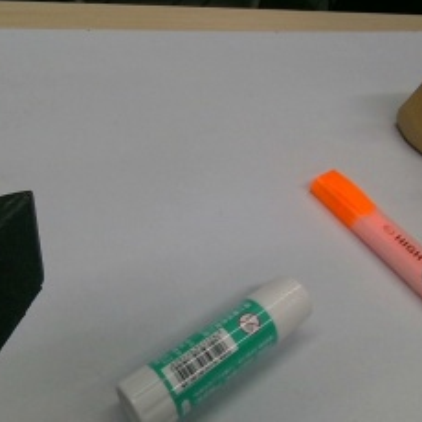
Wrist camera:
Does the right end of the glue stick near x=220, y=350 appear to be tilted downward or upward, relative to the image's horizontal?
up
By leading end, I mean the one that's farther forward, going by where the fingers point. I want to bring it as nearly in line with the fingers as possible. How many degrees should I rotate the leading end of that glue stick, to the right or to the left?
turn it left by 54°
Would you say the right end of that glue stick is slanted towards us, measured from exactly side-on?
nope
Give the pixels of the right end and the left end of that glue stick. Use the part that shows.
x=306, y=291 and x=125, y=414
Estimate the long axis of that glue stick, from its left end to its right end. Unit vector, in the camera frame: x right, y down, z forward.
[0.79, -0.35, 0.50]
